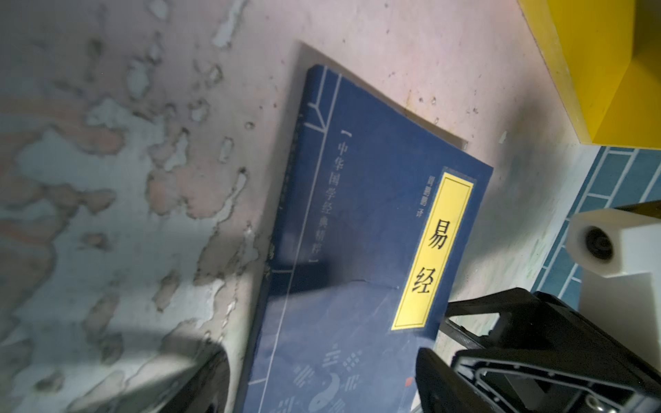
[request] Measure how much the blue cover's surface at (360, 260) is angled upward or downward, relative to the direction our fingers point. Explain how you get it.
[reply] Normal (right, down, forward): (0.50, 0.23, -0.84)
Fingers: (-0.05, -0.38, 0.92)
Result: 7 degrees upward
